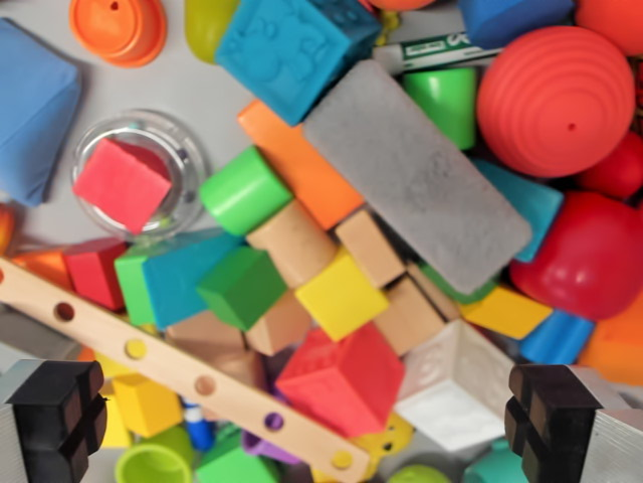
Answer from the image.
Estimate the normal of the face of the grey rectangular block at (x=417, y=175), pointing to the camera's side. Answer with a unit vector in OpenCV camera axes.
(-0.07, 0.24, -0.97)
